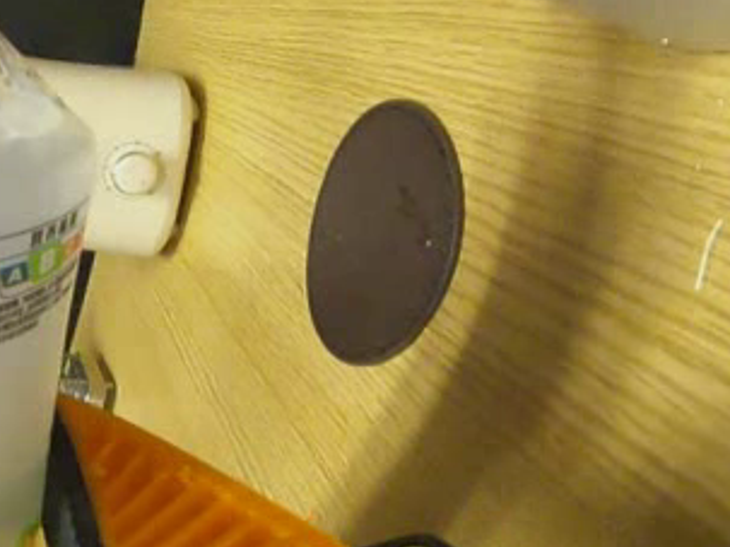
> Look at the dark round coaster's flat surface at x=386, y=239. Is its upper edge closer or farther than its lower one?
Farther.
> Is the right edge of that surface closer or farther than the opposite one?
Closer.
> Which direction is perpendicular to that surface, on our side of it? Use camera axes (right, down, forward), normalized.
[-0.84, -0.09, -0.54]
